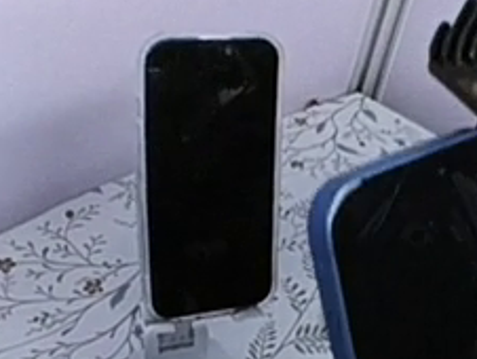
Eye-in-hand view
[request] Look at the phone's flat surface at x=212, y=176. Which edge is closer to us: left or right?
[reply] The left edge.
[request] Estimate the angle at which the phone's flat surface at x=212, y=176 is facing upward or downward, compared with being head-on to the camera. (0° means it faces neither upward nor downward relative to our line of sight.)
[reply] Downward by 11 degrees.
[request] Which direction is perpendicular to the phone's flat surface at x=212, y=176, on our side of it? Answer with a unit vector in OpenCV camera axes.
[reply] [0.34, 0.18, -0.92]
